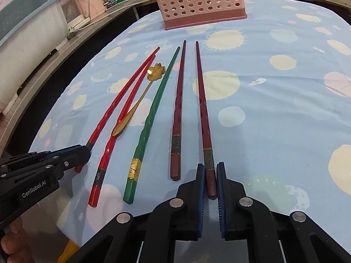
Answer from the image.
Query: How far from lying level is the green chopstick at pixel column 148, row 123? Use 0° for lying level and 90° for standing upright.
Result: 1 deg.
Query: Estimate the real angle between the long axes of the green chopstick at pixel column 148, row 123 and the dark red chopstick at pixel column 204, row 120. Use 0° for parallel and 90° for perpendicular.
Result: 10 deg.
